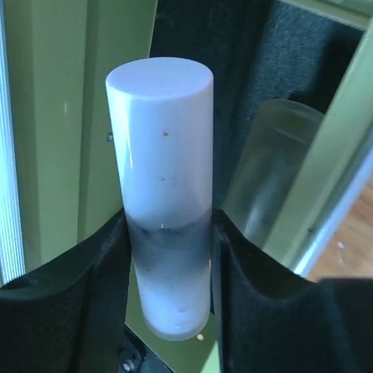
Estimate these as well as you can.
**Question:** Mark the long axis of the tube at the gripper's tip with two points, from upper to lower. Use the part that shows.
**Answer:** (x=157, y=57) and (x=177, y=340)

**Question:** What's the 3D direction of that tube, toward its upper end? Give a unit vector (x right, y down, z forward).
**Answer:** (-0.03, -0.81, -0.59)

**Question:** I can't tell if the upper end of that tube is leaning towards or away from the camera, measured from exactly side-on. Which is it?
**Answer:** towards

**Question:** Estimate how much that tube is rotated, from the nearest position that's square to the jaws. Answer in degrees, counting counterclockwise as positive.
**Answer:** 1

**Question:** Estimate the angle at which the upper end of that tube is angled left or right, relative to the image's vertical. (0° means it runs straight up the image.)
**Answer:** 4° left

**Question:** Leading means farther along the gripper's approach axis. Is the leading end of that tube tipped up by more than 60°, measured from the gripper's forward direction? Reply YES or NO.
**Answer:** YES

